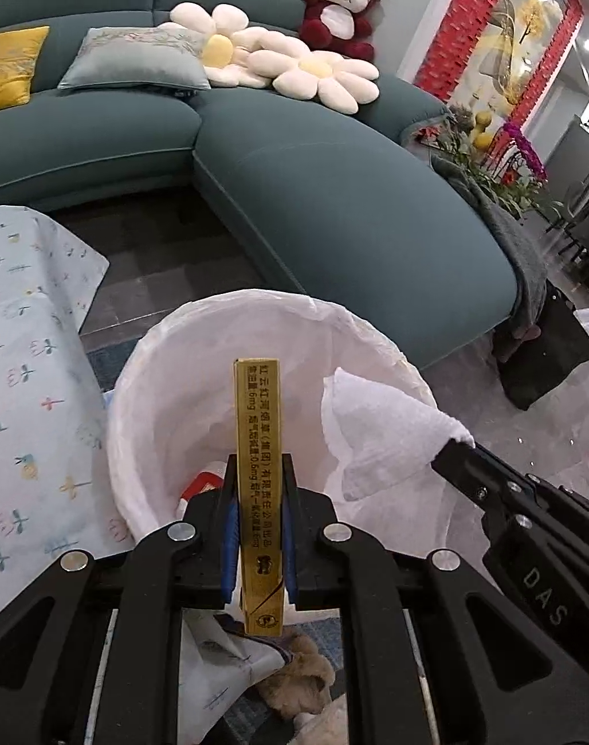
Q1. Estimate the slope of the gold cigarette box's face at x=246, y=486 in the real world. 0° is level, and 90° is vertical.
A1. 35 degrees

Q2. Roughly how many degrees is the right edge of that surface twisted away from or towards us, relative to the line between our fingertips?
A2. Away by 4 degrees

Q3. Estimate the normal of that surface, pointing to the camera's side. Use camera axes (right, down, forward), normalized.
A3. [0.19, 0.01, -0.98]

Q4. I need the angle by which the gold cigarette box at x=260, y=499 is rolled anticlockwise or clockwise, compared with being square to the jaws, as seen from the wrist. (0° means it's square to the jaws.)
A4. Anticlockwise by 2 degrees

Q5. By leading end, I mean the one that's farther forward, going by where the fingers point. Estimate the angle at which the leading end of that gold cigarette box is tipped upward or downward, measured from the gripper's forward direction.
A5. Up by 75 degrees

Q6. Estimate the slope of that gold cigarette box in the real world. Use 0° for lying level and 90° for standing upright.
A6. 33 degrees

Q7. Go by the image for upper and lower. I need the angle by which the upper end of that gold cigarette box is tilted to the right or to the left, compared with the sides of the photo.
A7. Left by 1 degree

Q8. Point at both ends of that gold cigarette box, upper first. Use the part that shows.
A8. x=257, y=358 and x=263, y=638

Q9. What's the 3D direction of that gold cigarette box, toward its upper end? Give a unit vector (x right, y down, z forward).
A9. [-0.02, -1.00, -0.01]

